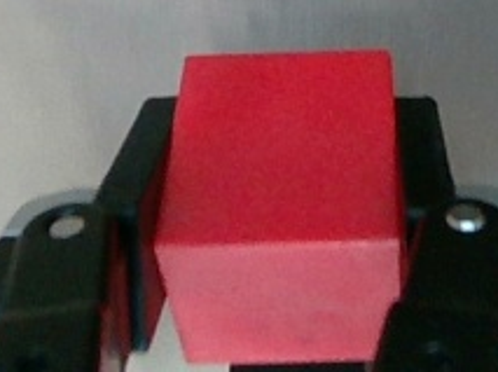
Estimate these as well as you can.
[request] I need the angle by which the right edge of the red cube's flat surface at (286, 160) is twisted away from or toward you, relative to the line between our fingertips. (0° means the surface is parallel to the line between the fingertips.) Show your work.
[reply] Normal (right, down, forward): (-0.08, -0.54, -0.84)
Line between the fingertips: (0.99, 0.00, -0.10)
Result: 0°
